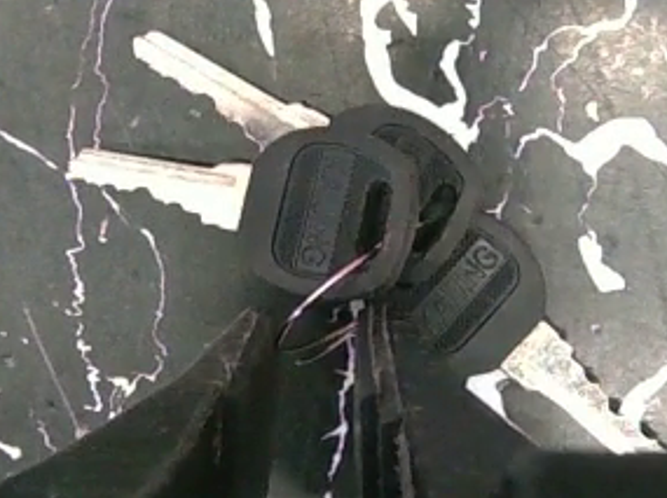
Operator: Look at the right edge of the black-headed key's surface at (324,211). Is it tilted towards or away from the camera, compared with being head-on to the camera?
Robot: towards the camera
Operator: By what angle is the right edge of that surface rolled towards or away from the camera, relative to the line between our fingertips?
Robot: 12° towards the camera
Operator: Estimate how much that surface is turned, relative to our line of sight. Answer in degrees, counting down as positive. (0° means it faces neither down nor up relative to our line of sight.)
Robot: 3
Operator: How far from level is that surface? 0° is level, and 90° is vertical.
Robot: 8°
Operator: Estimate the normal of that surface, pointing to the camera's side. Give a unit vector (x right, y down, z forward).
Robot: (-0.21, 0.08, -0.97)
